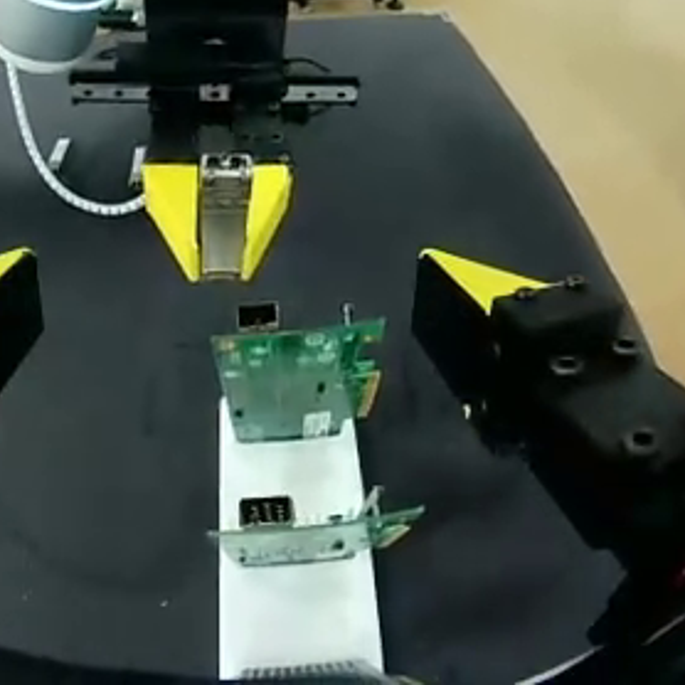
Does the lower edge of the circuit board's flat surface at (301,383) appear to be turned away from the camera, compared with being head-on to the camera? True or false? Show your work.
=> Normal (right, down, forward): (0.18, 0.85, -0.49)
Result: True.
